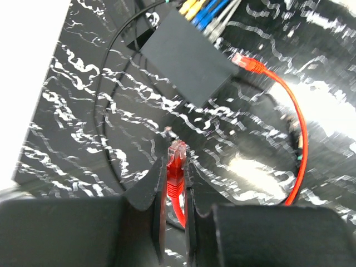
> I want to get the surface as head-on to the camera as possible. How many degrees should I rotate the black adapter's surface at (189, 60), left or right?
turn it 15° right
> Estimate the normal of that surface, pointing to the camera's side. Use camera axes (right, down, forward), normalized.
(-0.30, 0.10, -0.95)
